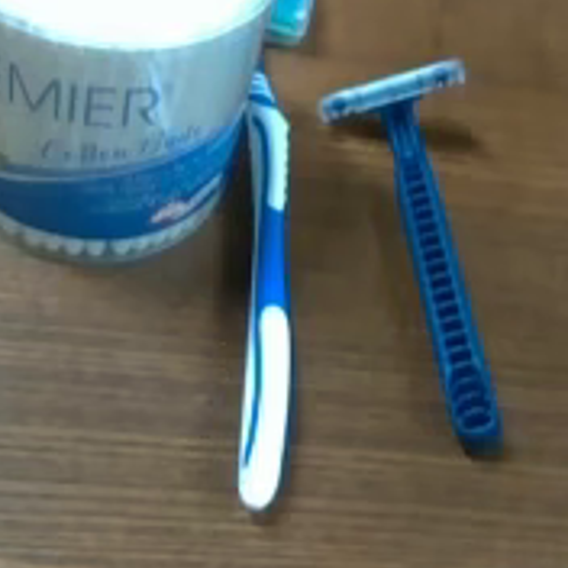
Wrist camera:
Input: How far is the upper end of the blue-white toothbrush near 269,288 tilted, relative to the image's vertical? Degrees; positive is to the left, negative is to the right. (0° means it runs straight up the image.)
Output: 0
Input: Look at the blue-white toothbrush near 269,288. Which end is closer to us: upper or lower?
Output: the lower end
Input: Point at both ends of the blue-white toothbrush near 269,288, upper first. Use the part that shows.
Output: 270,72 and 267,511
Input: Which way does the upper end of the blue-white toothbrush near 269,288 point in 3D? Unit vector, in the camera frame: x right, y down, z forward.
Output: [0.00, -0.84, 0.54]
